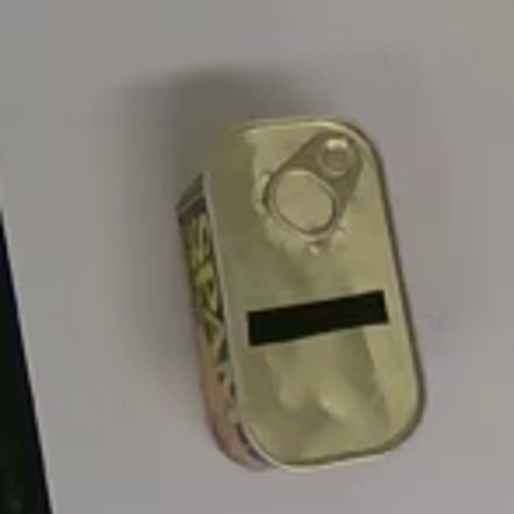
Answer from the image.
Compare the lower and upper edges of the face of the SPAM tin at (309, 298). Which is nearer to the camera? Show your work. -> Normal (right, down, forward): x=0.23, y=-0.17, z=-0.96
Result: lower
